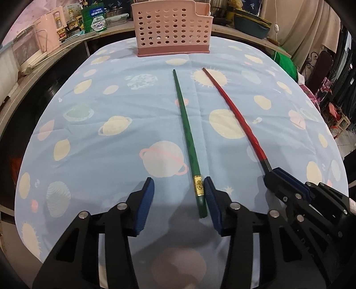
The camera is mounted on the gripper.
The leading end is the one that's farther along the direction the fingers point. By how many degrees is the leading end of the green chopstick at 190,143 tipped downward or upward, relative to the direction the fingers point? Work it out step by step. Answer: Ends: upper 173,69; lower 203,217
Axis, lower to upper (right, down, forward): x=-0.13, y=-0.85, z=0.52
Fingers: x=-0.01, y=-0.27, z=0.96
Result: 43° up
